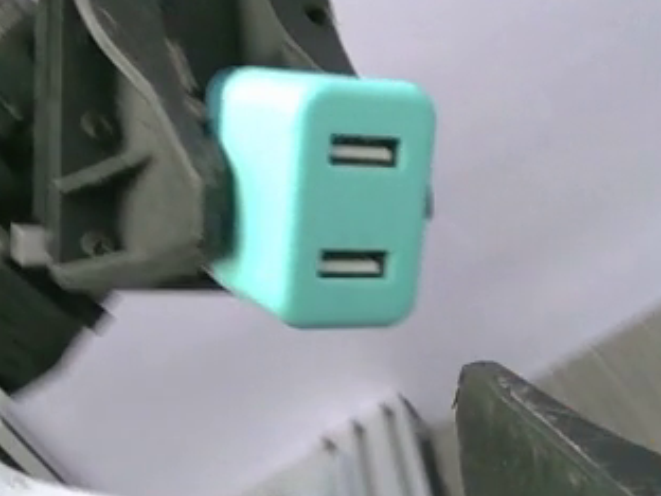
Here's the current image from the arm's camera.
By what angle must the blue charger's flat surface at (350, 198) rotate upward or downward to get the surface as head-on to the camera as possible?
Turn it 6 degrees up
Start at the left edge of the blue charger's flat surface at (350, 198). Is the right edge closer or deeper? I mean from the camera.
Deeper
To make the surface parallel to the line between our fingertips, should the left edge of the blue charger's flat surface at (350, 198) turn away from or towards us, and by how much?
Turn it 14 degrees away from us
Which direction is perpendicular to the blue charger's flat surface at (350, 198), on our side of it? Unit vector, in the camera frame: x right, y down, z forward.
[0.34, 0.15, -0.93]
